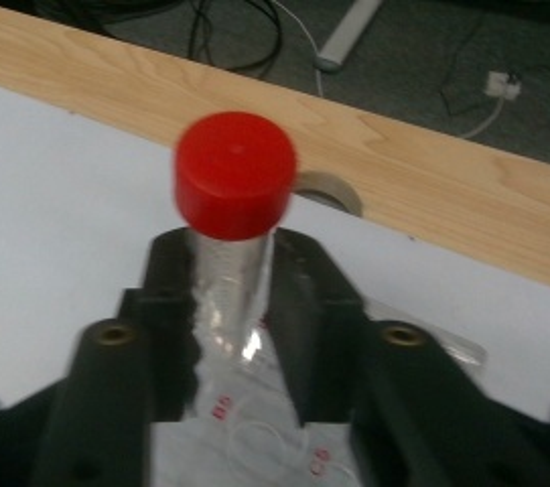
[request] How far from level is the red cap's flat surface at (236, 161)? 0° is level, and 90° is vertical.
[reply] 6°
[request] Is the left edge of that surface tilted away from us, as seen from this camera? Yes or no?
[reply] no
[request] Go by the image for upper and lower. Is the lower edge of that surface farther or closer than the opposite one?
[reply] closer
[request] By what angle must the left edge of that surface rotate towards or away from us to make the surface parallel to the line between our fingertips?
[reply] turn it 1° away from us
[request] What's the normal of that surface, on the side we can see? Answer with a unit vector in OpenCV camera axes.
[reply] (0.20, -0.48, -0.86)
